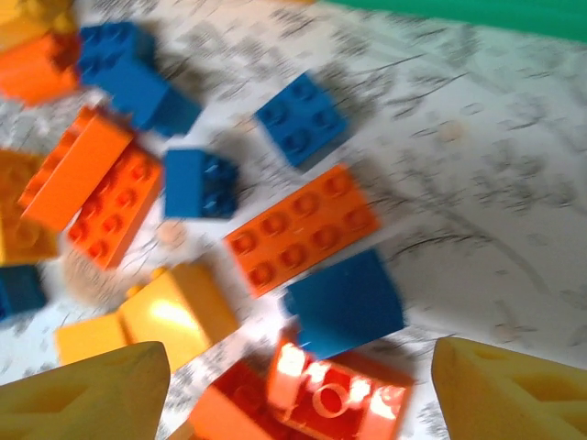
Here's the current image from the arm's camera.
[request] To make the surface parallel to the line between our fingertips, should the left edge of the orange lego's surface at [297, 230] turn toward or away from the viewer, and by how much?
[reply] Turn it 15° toward the viewer.
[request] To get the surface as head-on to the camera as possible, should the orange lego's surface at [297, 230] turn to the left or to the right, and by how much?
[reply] Turn it 14° to the right.
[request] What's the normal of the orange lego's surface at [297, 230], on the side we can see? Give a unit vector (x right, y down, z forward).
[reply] x=-0.26, y=-0.03, z=-0.97
